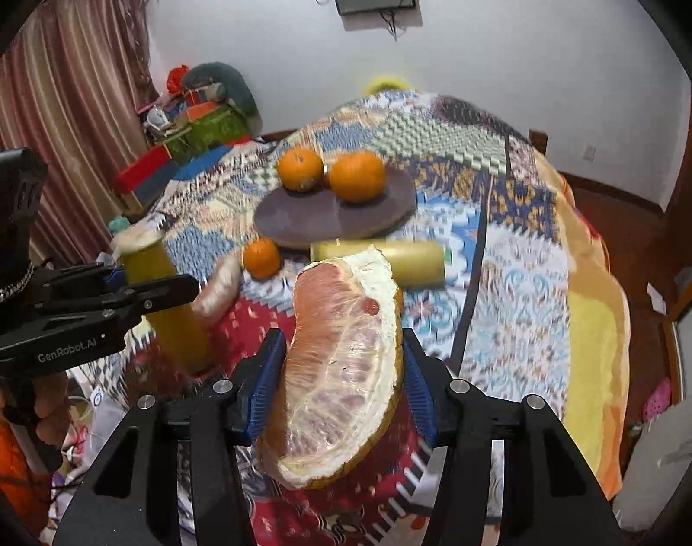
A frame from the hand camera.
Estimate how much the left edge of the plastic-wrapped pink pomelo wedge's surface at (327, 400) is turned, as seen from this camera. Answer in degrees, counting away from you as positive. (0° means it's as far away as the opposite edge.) 15
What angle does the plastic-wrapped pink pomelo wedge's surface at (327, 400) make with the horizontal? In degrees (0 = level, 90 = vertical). 4°.
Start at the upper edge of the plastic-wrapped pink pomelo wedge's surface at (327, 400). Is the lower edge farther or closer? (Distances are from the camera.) Closer.
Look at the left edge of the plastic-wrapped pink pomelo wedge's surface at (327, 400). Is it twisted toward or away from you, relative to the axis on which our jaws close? Away from me.
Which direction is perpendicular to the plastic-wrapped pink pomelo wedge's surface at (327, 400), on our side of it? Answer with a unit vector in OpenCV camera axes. x=-0.20, y=-0.65, z=-0.73
